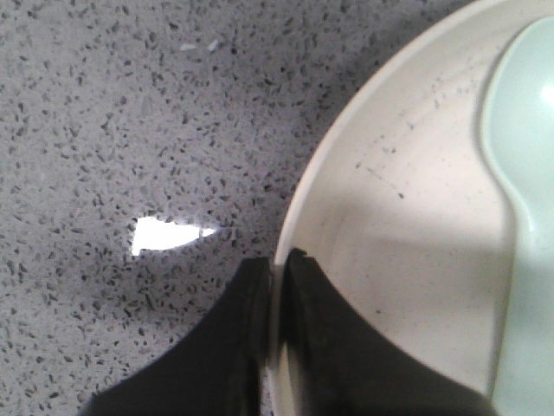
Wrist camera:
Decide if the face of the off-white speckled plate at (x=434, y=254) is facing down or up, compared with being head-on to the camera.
down

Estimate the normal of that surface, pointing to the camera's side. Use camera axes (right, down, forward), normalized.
(0.00, 0.15, -0.99)

